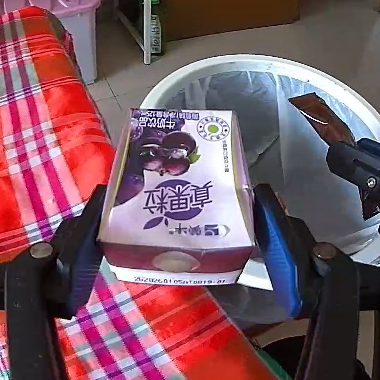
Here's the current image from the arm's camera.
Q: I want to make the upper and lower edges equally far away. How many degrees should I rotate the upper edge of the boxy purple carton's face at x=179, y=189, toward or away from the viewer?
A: Turn it 35° toward the viewer
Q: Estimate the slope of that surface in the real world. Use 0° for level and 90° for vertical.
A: 2°
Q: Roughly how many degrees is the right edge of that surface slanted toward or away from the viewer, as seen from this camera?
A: 4° away from the viewer
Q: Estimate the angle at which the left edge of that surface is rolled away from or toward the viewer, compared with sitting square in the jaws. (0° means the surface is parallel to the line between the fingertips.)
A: 3° toward the viewer
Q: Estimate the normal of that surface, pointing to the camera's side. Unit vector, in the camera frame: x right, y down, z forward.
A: (0.08, -0.57, -0.82)
